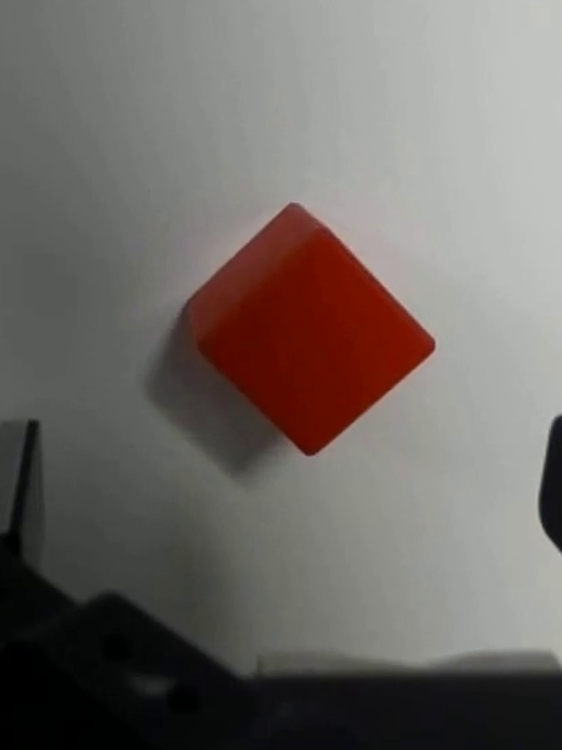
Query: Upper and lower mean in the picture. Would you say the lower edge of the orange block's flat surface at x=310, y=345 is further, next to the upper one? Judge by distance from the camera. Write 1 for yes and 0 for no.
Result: 1
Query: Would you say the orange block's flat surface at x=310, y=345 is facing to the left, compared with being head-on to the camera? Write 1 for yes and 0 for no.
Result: 0
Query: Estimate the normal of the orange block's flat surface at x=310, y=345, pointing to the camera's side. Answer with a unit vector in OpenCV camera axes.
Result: (0.11, 0.36, -0.93)
